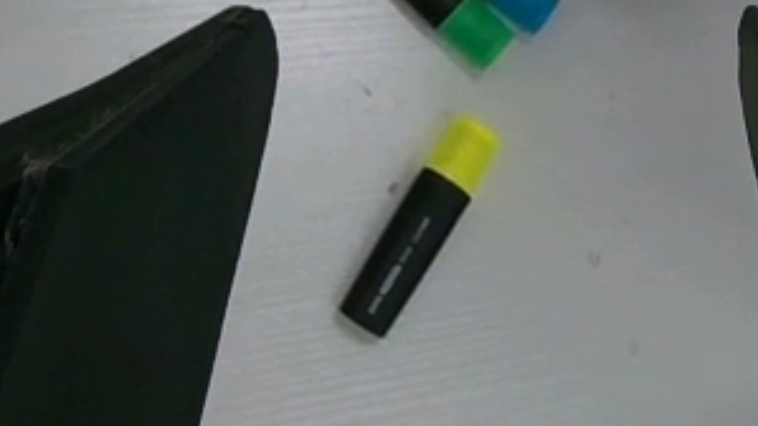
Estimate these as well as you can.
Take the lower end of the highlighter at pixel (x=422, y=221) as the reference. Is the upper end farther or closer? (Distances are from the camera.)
farther
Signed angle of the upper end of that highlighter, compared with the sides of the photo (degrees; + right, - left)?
32
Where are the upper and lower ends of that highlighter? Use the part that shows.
(x=482, y=123) and (x=358, y=325)
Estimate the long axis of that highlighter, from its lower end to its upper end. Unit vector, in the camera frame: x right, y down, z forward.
[0.53, -0.82, 0.22]
